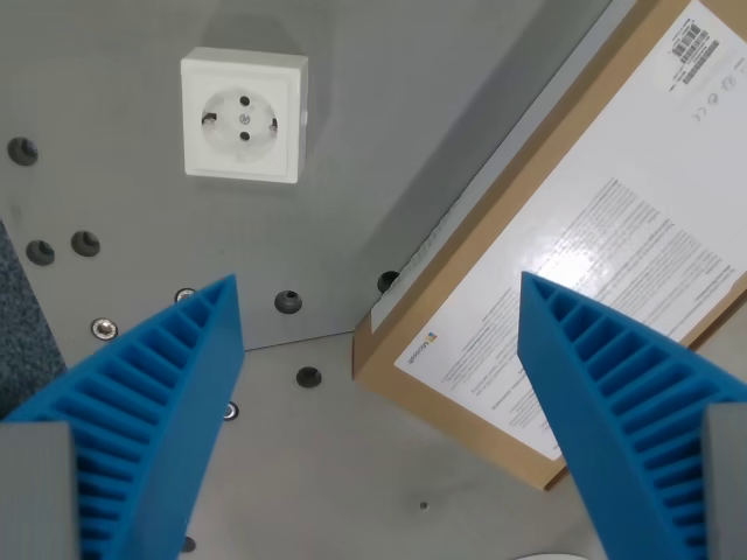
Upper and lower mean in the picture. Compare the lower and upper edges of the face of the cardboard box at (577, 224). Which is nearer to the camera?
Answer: the upper edge
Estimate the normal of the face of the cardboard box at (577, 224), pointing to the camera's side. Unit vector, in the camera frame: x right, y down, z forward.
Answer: [0.00, 0.40, -0.91]
